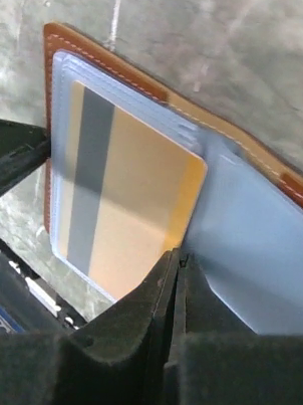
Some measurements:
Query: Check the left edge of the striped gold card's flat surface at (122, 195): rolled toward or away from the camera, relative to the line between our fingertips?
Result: away
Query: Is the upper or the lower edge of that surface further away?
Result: lower
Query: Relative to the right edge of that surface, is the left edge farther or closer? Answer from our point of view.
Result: farther
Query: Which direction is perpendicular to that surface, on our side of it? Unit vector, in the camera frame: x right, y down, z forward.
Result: x=-0.64, y=0.38, z=-0.67
